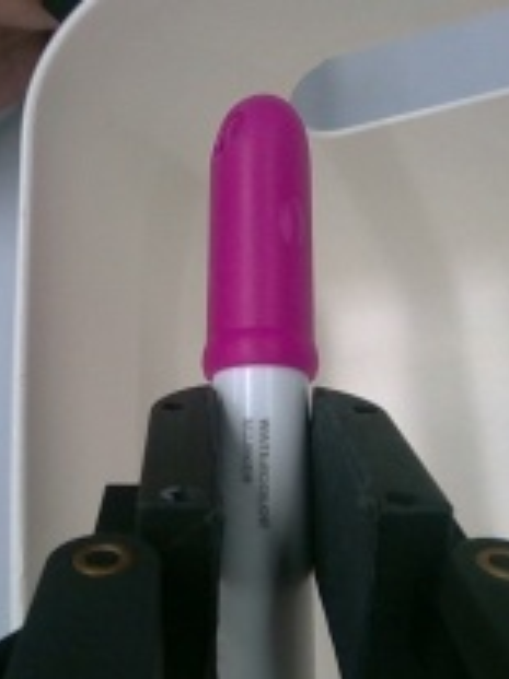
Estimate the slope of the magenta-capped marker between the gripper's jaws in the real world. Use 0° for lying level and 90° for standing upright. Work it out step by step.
Ends: upper (x=260, y=96); lower (x=263, y=375)
Axis, lower to upper (right, down, forward): x=-0.01, y=-0.93, z=0.35
Up: x=-0.22, y=-0.39, z=-0.90
Result: 3°
